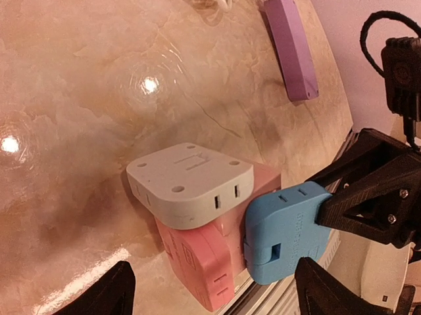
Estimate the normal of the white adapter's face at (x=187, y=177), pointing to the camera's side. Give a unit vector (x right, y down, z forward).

[-0.11, -0.89, -0.44]

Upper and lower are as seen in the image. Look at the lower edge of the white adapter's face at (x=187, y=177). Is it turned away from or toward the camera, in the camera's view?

Toward.

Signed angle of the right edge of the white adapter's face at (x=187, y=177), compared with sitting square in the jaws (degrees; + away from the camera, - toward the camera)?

-5

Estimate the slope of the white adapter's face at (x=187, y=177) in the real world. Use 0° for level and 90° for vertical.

71 degrees.

